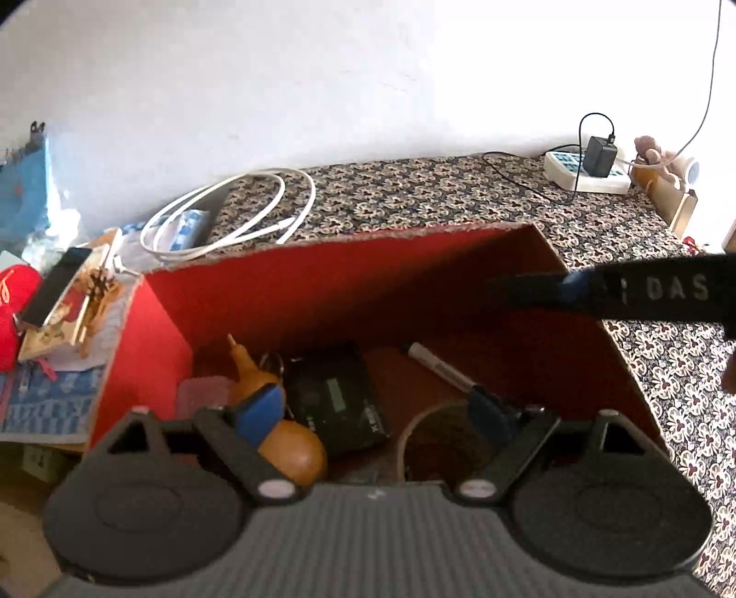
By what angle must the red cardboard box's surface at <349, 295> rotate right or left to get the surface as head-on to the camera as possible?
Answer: Turn it 8° left.
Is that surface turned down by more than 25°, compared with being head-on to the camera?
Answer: Yes.
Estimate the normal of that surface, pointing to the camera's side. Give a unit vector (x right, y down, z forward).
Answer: [0.13, 0.71, -0.69]
